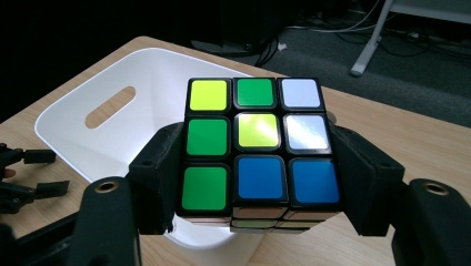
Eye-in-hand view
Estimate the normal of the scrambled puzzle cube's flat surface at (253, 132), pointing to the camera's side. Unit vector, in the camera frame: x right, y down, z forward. [-0.02, -0.47, -0.88]
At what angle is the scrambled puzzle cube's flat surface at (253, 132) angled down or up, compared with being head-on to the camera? 28 deg up
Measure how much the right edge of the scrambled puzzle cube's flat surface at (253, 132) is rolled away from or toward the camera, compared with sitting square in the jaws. 2 deg toward
